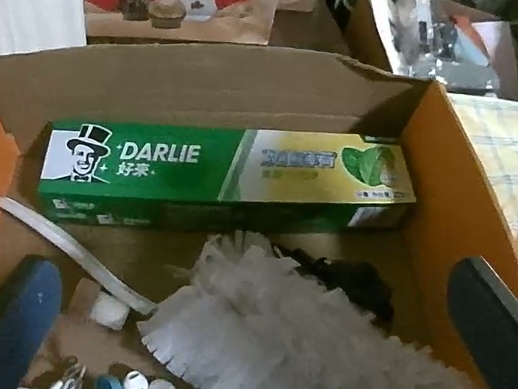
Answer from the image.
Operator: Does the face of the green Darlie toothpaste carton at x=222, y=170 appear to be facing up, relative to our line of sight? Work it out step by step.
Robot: Normal (right, down, forward): [0.15, -0.51, -0.85]
Result: Yes.
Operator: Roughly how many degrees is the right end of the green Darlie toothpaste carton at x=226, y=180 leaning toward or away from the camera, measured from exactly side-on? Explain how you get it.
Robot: Ends: right x=414, y=186; left x=38, y=169
Axis, left to right (right, down, forward): [0.99, 0.04, 0.16]
Result: Away by 6 degrees.
